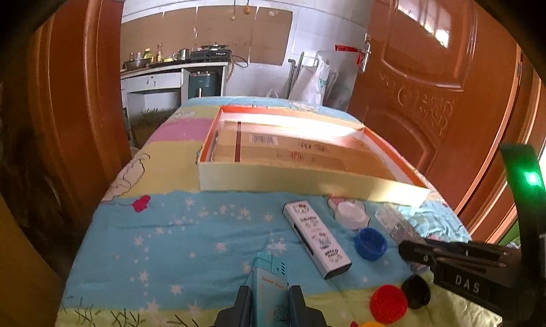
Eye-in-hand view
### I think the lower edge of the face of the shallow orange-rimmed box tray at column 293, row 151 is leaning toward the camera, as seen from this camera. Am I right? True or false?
True.

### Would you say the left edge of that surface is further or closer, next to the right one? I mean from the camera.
Closer.

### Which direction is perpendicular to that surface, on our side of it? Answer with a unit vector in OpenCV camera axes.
x=0.15, y=-0.88, z=-0.45

